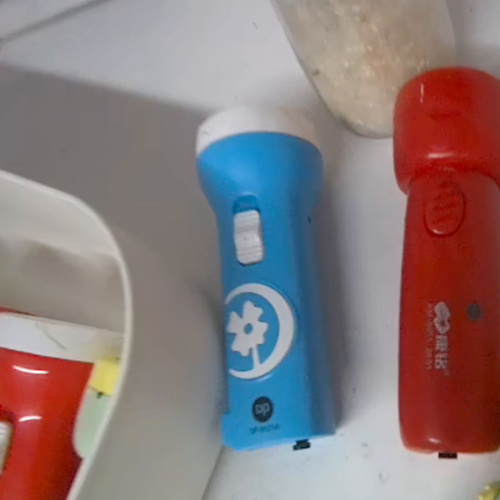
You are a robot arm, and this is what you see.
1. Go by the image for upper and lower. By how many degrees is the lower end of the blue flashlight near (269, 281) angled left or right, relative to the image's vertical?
5 degrees right.
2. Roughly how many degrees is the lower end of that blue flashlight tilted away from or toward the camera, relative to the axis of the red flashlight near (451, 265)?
1 degree away from the camera.
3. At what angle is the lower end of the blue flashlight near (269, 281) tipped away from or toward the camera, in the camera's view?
14 degrees toward the camera.
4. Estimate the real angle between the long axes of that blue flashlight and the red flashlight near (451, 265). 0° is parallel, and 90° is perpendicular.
9 degrees.
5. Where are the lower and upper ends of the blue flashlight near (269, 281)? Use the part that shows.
(285, 451) and (254, 107)
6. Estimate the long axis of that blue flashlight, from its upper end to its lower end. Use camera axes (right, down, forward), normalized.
[0.07, 0.96, -0.28]
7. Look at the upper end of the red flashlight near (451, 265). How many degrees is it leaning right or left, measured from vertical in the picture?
0 degrees.
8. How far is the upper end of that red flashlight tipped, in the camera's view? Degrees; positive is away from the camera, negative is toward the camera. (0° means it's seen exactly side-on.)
18
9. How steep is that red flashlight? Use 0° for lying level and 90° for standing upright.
3 degrees.
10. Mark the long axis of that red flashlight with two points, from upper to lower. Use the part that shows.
(451, 68) and (451, 456)
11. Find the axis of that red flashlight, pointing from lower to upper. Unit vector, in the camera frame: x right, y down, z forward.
[0.09, -0.95, 0.28]
